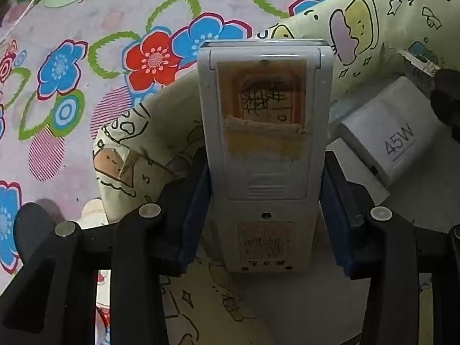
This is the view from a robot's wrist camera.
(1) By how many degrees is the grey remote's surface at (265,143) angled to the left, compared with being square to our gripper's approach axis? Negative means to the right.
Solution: 1
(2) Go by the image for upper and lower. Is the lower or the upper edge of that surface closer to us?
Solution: The upper edge
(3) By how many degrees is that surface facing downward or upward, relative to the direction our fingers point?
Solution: Downward by 5 deg
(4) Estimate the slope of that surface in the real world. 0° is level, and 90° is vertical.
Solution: 53 deg
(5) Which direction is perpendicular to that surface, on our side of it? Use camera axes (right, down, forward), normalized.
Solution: (-0.10, 0.62, -0.78)
